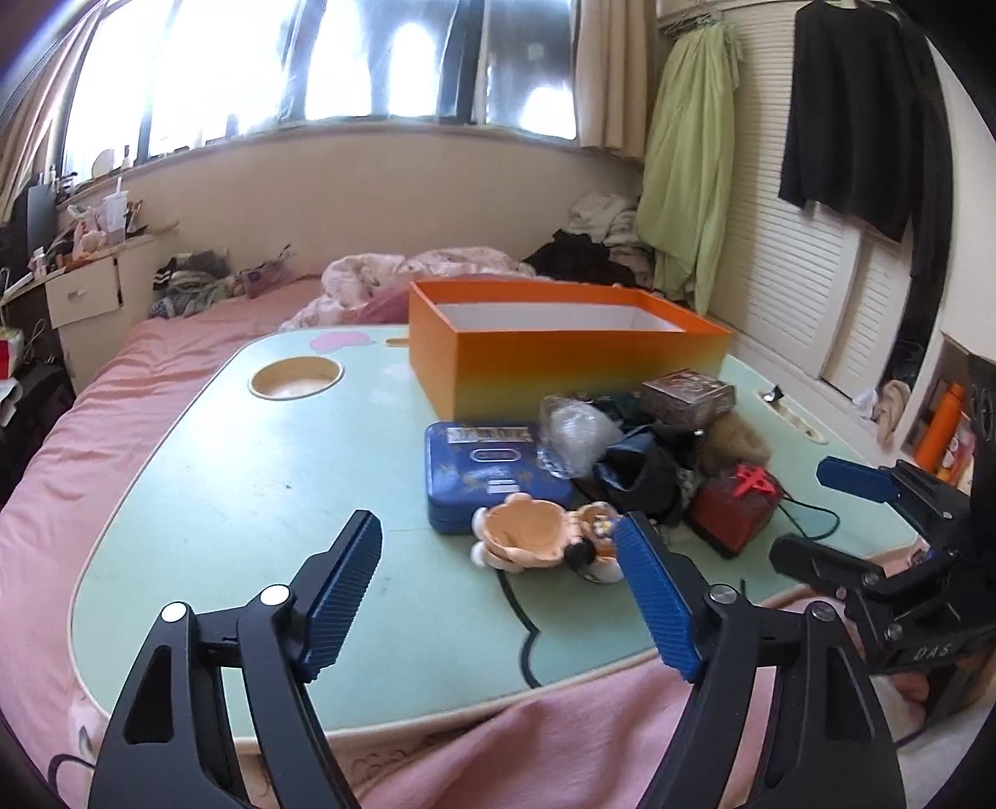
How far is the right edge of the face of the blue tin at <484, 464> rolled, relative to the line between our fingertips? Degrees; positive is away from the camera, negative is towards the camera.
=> 4
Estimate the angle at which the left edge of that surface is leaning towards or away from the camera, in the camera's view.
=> towards by 6°
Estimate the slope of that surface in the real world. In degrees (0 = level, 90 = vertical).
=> 2°
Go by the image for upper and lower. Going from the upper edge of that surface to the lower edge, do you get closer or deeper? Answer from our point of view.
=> closer
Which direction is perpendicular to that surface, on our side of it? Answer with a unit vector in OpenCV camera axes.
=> (0.09, -0.86, -0.51)
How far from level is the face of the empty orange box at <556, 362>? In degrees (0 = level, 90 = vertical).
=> 90°
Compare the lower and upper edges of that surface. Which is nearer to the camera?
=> upper
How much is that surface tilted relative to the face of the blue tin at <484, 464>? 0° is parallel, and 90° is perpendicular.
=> 89°
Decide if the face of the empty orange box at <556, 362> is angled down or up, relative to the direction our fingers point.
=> down
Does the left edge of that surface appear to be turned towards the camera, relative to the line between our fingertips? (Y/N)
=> Y
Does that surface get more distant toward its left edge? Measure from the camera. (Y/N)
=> N
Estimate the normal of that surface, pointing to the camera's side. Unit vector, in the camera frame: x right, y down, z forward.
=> (0.32, 0.49, -0.81)
